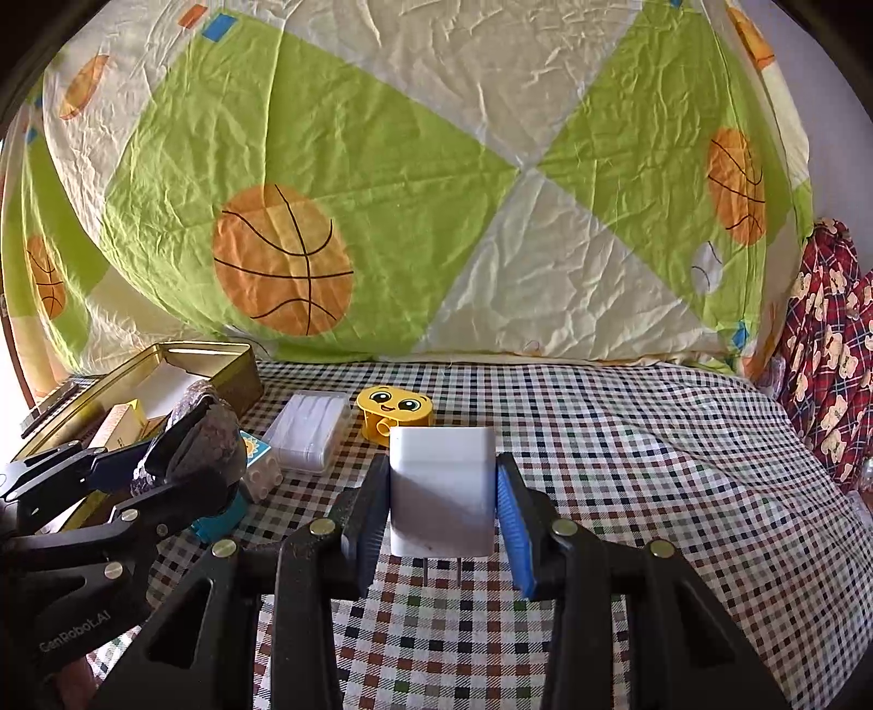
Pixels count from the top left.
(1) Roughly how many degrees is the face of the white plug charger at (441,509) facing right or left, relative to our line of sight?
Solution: Left by 2 degrees
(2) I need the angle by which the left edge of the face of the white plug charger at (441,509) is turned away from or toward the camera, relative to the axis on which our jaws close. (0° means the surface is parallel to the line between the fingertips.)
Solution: Away from the camera by 2 degrees
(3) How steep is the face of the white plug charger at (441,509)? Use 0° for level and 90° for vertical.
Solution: 55 degrees
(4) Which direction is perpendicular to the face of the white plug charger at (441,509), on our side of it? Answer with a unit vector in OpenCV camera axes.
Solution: (-0.05, -0.17, -0.98)
